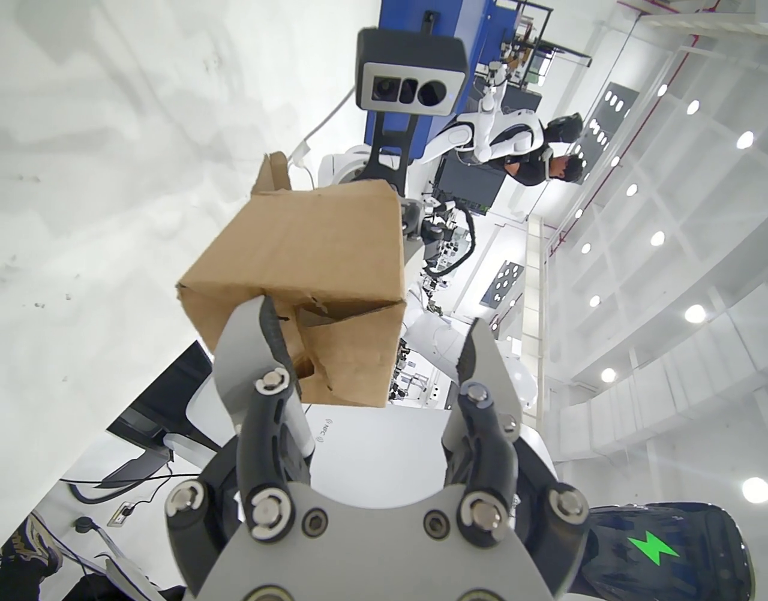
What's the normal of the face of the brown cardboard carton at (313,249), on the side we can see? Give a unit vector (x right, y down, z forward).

(0.00, -0.71, -0.70)

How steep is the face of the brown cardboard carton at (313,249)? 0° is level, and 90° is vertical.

80 degrees

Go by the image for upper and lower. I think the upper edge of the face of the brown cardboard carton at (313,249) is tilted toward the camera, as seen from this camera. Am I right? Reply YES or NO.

NO

